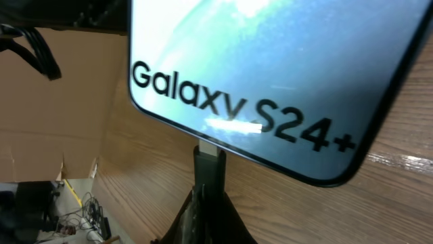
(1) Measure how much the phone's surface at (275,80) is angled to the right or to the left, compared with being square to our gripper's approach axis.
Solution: 25° left
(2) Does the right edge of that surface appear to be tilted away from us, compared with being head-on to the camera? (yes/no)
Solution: no
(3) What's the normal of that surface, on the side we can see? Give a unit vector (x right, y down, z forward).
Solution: [-0.41, 0.24, -0.88]
